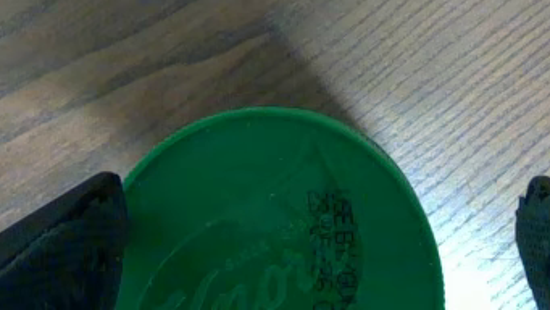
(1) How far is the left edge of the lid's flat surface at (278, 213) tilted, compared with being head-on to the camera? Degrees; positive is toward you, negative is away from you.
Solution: -4
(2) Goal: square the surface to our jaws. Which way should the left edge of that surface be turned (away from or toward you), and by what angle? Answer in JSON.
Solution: {"turn": "none", "degrees": 0}
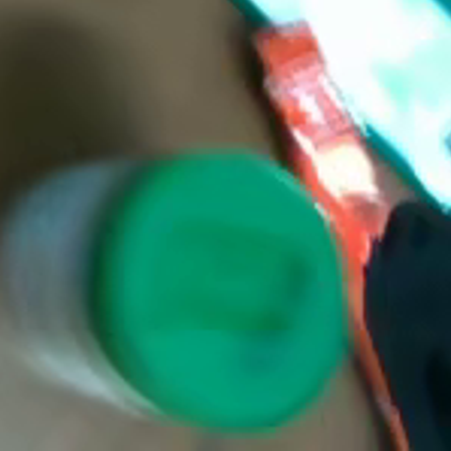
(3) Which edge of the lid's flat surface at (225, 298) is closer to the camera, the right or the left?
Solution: Left
